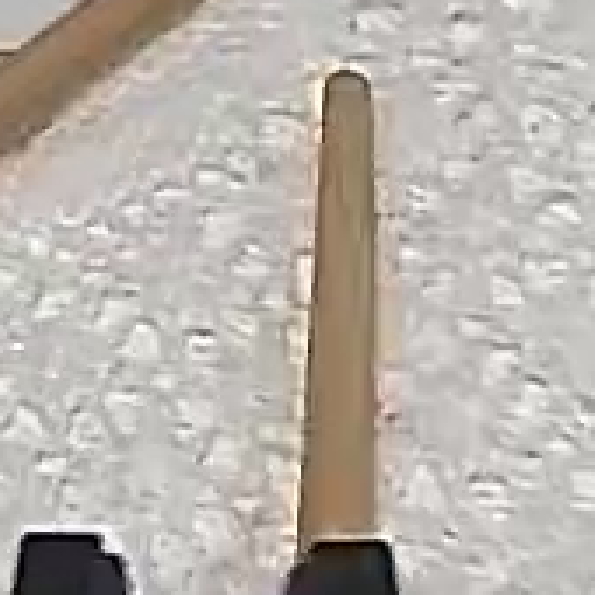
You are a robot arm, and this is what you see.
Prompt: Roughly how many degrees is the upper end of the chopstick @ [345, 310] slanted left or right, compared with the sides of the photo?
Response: 2° right.

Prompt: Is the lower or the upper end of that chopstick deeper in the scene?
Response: Upper.

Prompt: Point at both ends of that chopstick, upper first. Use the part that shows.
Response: [351, 68] and [338, 552]

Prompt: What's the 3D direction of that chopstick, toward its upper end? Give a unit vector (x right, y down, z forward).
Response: [0.03, -0.81, 0.59]

